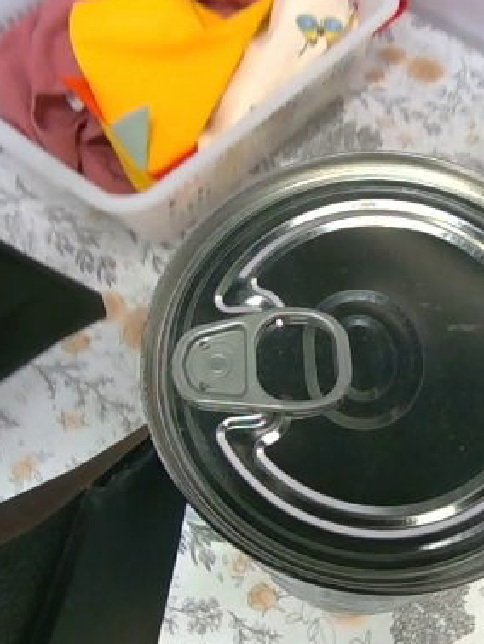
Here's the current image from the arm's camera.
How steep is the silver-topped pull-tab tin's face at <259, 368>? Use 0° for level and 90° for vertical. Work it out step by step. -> Normal (right, down, forward): (0.08, -0.16, -0.98)
Up: (-0.11, -0.49, -0.86)
Result: 23°
